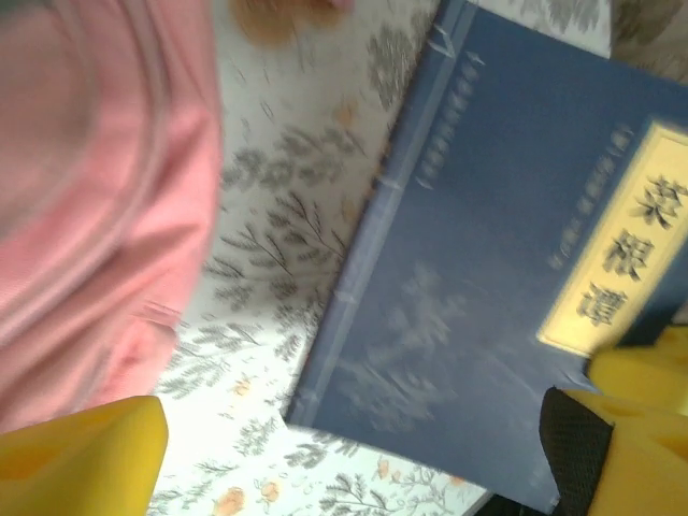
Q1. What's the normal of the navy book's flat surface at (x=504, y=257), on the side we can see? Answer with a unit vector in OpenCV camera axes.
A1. (-0.07, 0.27, -0.96)

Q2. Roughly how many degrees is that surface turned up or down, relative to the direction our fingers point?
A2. up by 10°

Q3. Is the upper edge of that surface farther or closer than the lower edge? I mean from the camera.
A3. closer

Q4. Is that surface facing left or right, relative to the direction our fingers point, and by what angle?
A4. left by 3°

